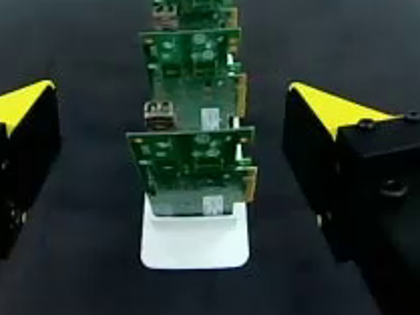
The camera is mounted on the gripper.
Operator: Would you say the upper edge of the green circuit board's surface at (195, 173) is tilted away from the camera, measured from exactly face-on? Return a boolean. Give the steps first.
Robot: Normal (right, down, forward): [0.06, 0.86, -0.51]
Result: False
